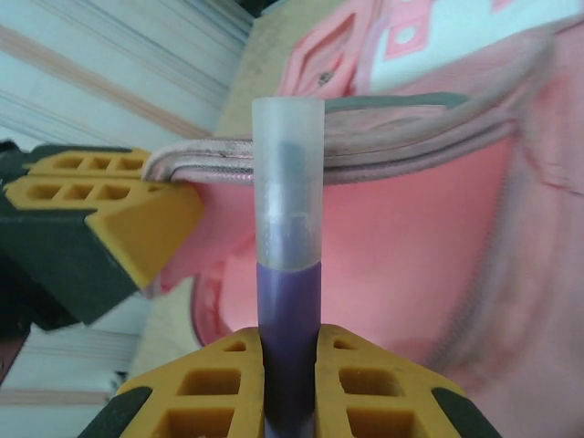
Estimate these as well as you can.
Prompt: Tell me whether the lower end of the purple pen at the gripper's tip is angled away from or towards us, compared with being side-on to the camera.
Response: Away from us

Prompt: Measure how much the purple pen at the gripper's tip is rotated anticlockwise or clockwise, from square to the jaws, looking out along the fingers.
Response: 0°

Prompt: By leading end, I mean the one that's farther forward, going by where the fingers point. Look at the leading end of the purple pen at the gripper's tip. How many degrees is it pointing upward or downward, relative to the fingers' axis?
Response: Upward by 73°

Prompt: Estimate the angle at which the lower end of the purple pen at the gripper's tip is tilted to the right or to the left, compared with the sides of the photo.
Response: 0°

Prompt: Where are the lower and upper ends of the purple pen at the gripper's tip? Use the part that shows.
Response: [290, 437] and [289, 98]

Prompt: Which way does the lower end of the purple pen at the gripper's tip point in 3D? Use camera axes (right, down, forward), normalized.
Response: (0.00, 0.98, 0.18)

